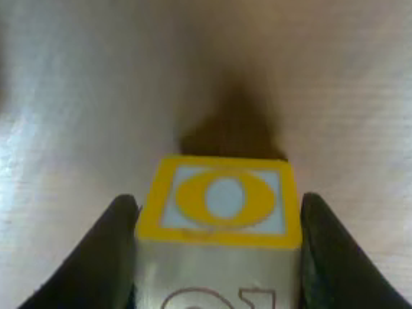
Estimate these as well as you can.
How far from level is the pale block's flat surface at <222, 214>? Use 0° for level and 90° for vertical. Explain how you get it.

Normal (right, down, forward): [-0.01, -0.84, -0.55]
Up: [-0.18, 0.62, -0.76]
Result: 84°.

